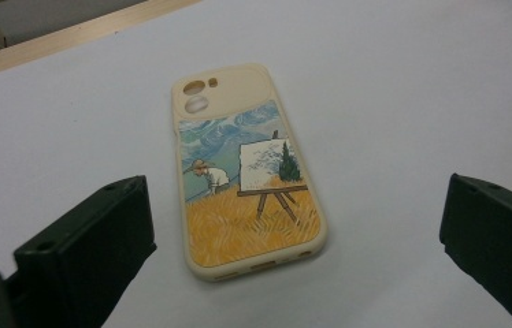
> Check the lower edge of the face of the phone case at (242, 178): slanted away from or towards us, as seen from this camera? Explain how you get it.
Normal (right, down, forward): (-0.10, -0.59, -0.80)
Result: Towards us
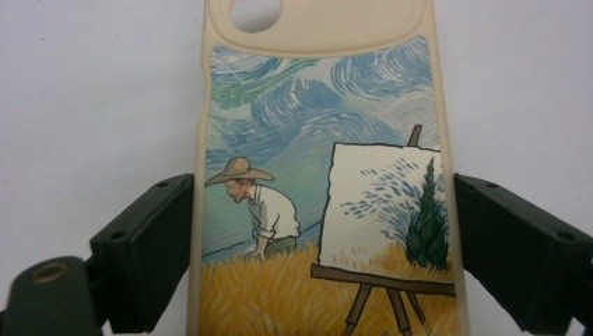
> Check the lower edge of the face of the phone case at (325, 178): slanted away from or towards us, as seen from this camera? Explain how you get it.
Normal (right, down, forward): (-0.02, -0.21, -0.98)
Result: Towards us
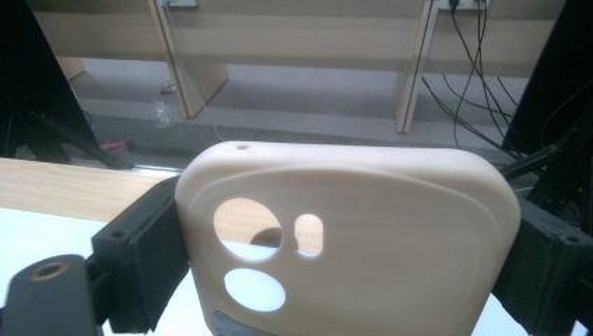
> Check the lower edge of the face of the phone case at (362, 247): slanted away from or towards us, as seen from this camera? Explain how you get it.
Normal (right, down, forward): (-0.17, 0.37, -0.91)
Result: Away from us
